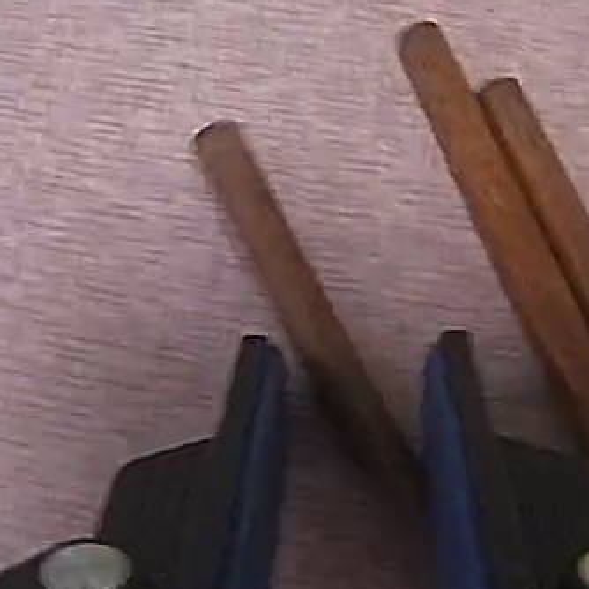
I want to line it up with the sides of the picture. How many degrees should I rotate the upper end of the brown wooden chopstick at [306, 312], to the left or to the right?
Turn it right by 27°
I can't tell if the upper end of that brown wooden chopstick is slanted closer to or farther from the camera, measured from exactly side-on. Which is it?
Farther
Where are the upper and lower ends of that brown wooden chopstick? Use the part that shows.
[211, 124] and [404, 499]
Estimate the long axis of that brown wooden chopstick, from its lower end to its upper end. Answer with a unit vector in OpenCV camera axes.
(-0.41, -0.82, 0.40)
